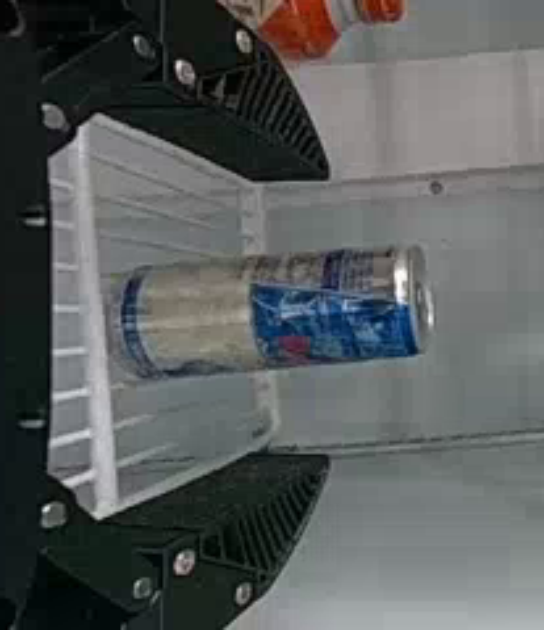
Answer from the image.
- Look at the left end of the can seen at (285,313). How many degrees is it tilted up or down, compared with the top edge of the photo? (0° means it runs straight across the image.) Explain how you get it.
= Ends: left (108,336); right (431,293)
Result: down by 8 degrees
